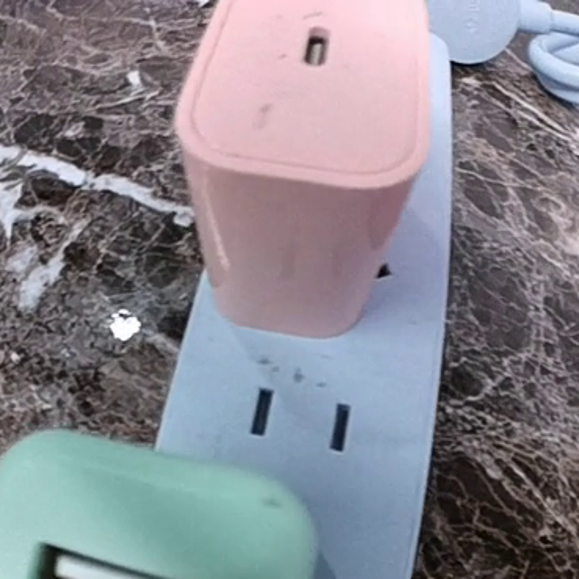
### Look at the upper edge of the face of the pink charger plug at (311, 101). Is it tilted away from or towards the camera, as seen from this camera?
away from the camera

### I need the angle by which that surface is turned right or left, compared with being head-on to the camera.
7° right

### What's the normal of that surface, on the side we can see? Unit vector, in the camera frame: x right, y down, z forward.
x=0.05, y=-0.43, z=-0.90

